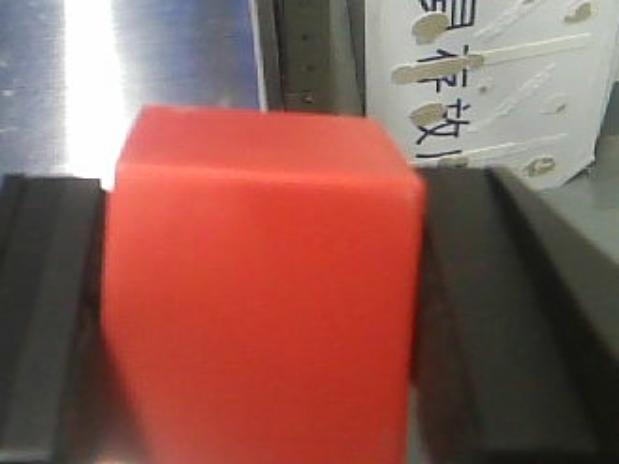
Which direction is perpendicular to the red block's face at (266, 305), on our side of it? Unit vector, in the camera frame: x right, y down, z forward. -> x=0.10, y=0.33, z=-0.94
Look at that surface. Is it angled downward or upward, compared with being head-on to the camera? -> Downward.
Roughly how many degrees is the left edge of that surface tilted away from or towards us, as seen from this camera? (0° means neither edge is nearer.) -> Towards us by 3 degrees.
